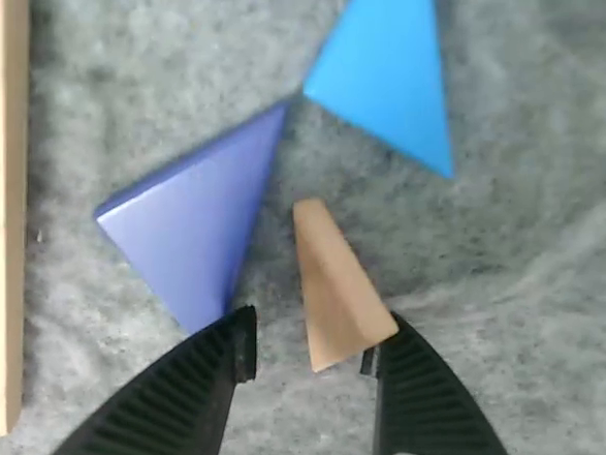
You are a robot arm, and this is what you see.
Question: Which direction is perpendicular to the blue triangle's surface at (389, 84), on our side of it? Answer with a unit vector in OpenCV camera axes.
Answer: x=-0.03, y=0.44, z=-0.90

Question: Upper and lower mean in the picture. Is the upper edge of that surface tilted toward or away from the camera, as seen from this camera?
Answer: toward

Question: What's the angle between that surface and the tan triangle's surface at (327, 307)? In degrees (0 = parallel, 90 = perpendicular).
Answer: 57 degrees

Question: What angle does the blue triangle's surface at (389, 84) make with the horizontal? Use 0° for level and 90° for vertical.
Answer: 1 degree

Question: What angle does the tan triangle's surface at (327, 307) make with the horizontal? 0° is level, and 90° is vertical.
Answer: 57 degrees

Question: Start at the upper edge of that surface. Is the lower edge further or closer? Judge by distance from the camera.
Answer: further

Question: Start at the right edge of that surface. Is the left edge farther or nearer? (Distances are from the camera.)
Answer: farther

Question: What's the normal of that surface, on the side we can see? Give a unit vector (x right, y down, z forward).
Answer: x=-0.84, y=0.33, z=-0.43

